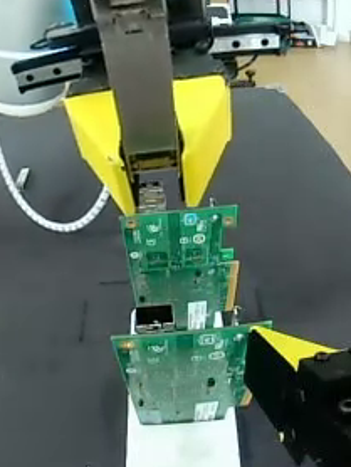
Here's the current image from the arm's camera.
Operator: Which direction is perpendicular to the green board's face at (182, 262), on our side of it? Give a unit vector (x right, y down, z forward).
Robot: (0.10, 0.66, -0.75)
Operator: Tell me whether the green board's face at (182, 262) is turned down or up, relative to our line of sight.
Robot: Down
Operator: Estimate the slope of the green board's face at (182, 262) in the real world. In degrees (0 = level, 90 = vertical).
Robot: 89°
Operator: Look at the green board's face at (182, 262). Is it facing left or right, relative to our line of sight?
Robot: Right
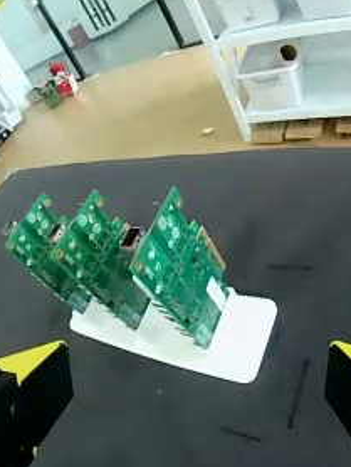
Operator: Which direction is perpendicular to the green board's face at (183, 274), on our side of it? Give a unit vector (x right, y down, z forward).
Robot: (0.82, 0.08, -0.57)
